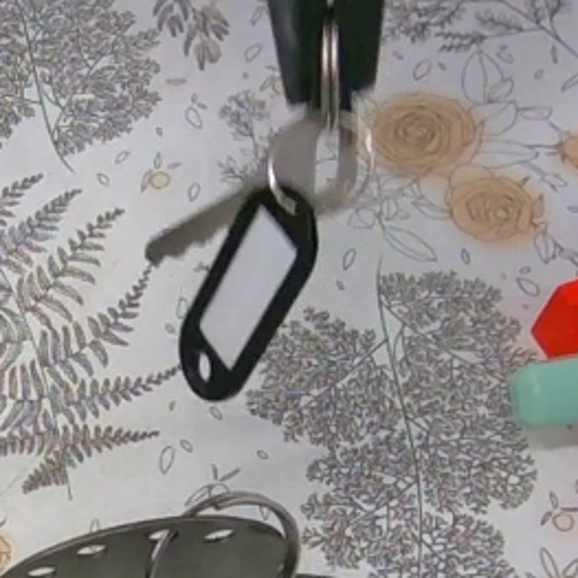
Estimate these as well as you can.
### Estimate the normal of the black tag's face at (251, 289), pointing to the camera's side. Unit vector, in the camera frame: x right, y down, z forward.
(-0.71, 0.03, -0.70)

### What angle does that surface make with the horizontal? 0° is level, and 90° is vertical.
60°

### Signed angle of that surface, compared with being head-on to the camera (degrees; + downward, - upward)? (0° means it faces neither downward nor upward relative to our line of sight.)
2

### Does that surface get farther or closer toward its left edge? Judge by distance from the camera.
farther

